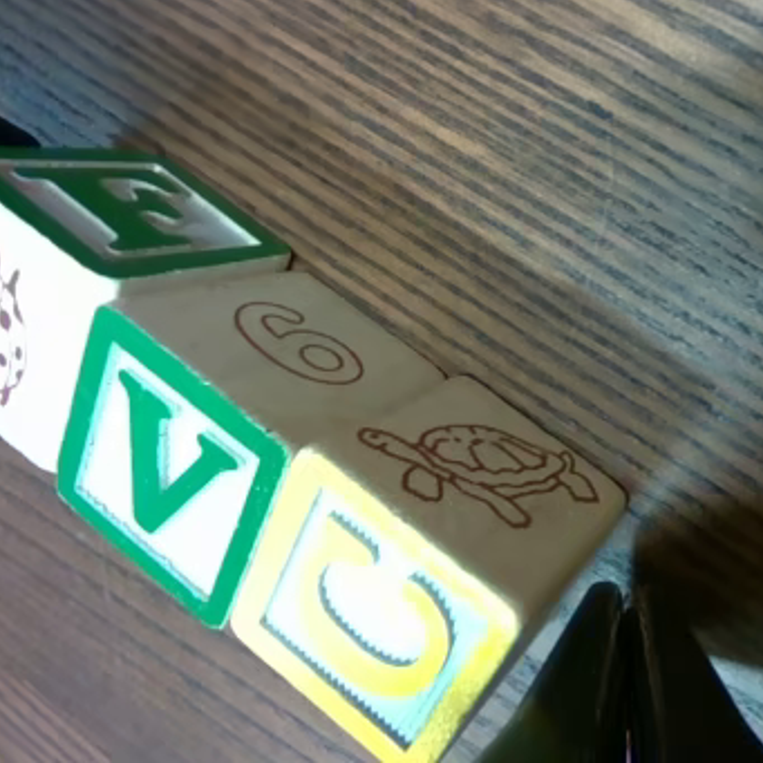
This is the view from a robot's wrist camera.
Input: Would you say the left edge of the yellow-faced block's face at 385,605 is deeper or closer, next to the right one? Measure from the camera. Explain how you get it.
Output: Normal (right, down, forward): (-0.61, 0.21, -0.76)
Result: deeper
